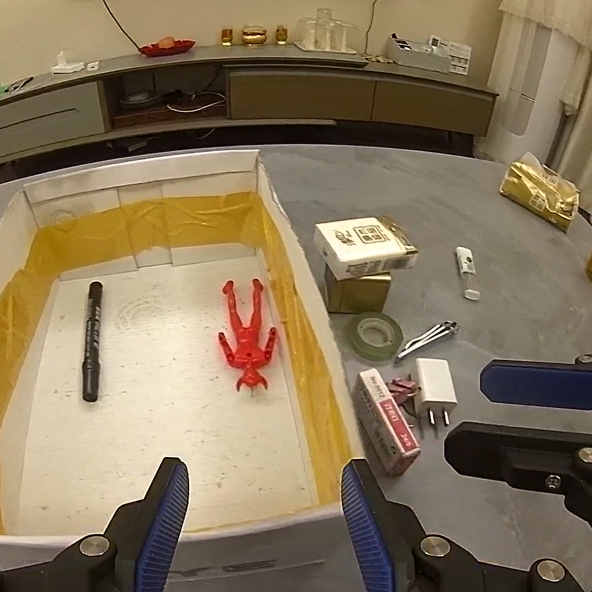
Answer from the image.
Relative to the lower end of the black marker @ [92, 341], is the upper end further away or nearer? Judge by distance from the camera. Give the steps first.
Ends: upper [96, 281]; lower [90, 401]
Axis, lower to upper (right, down, forward): (-0.27, -0.70, 0.66)
Result: Further away.
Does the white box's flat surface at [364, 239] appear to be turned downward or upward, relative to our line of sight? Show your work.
Normal (right, down, forward): (0.07, -0.67, -0.74)
Result: Up.
